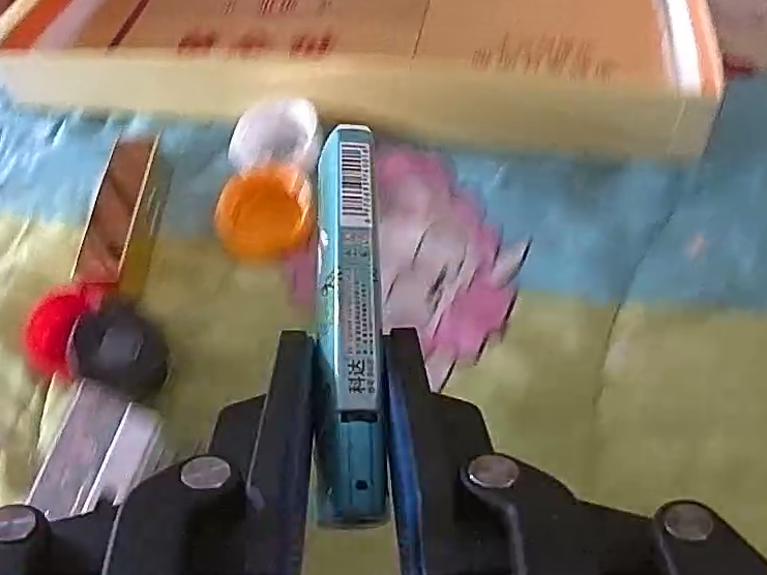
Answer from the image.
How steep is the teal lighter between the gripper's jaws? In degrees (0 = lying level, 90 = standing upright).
3 deg
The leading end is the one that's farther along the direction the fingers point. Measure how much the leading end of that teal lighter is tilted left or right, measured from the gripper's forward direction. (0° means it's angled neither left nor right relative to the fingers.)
2 deg left
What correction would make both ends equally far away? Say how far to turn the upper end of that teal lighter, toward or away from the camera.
turn it 29 deg toward the camera
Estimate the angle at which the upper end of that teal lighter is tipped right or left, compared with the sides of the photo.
2 deg left
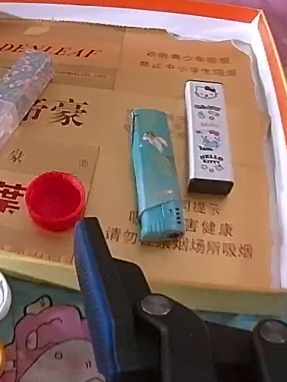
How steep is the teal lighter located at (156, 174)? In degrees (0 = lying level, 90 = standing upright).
3 deg
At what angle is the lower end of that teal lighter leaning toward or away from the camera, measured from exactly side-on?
35 deg toward
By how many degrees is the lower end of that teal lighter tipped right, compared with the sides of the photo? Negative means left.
6
